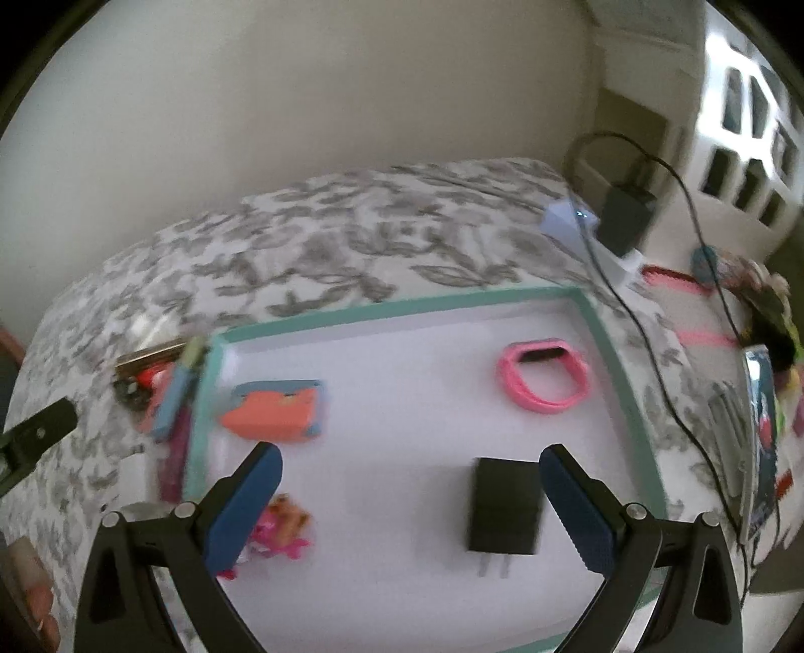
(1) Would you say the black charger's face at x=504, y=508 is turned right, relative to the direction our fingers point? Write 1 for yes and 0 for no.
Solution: 0
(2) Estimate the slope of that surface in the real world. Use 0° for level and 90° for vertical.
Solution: 6°
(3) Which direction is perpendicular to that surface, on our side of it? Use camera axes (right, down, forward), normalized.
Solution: [-0.12, -0.52, -0.84]
